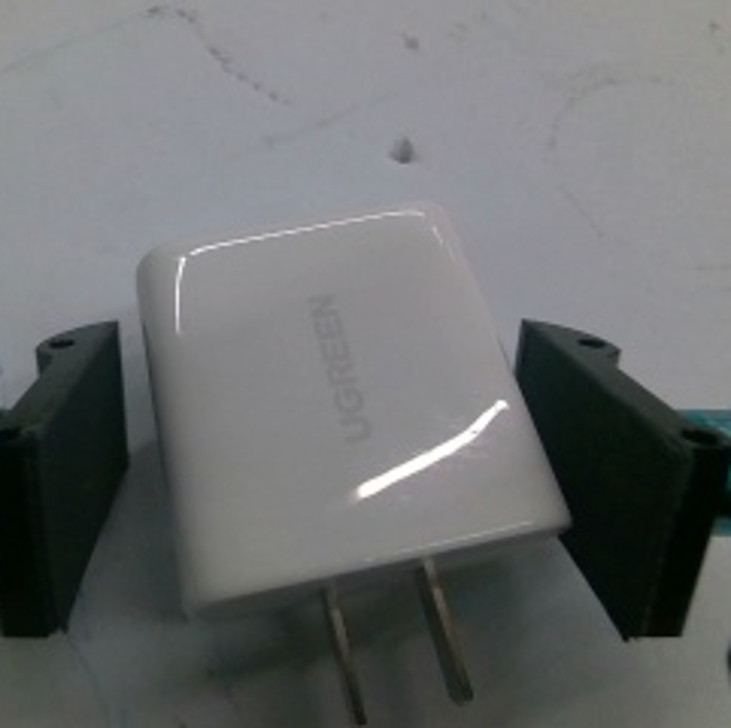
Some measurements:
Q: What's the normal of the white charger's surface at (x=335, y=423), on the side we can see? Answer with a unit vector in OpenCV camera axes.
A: [0.14, -0.42, -0.90]
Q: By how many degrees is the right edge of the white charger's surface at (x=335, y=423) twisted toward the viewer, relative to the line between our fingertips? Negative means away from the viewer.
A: 0
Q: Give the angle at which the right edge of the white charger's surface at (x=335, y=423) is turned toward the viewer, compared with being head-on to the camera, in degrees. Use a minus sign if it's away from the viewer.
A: -6
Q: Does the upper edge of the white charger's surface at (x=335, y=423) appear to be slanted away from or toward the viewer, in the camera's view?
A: away from the viewer
